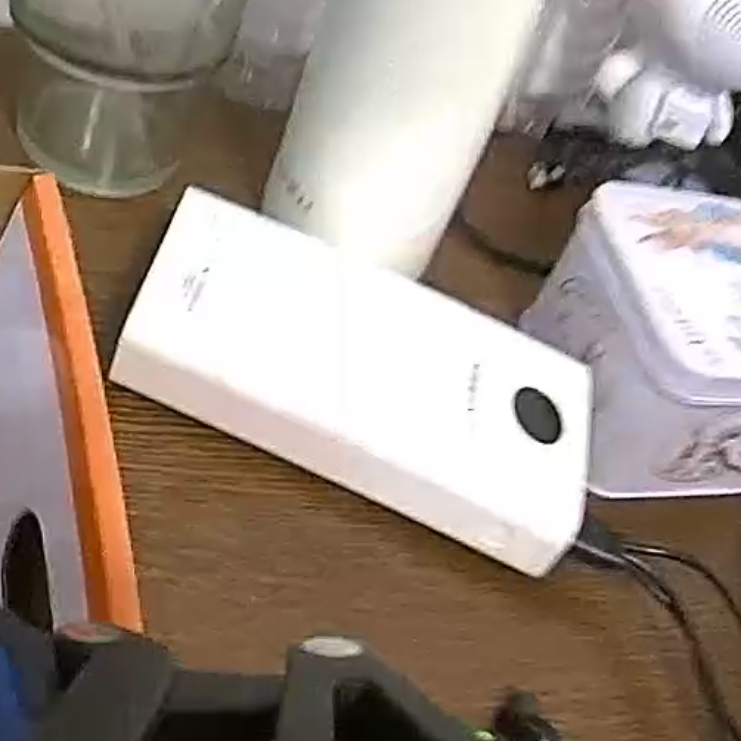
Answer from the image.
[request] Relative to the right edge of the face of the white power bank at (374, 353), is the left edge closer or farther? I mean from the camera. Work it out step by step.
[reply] Normal (right, down, forward): (0.35, -0.56, -0.75)
Result: closer
